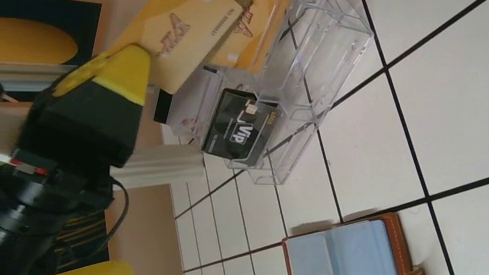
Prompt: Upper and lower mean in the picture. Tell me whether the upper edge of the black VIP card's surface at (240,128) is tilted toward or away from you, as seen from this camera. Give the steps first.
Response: Normal (right, down, forward): x=-0.10, y=0.69, z=-0.72
Result: toward me

